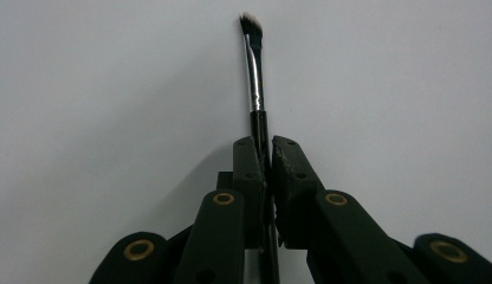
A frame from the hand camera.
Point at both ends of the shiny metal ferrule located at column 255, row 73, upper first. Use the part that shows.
column 252, row 34 and column 257, row 111
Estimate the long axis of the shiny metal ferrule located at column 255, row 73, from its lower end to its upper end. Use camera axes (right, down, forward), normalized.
x=-0.05, y=-0.97, z=0.25
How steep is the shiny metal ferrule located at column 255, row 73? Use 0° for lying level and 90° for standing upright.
0°
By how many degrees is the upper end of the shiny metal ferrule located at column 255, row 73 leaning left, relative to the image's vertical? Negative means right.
4
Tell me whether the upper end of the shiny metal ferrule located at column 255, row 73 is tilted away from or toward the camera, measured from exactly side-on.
away from the camera
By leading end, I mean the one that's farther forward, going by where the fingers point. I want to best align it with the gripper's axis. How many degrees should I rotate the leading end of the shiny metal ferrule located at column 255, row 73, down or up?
turn it down by 58°
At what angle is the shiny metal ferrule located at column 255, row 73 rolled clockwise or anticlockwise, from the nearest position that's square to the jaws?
anticlockwise by 3°
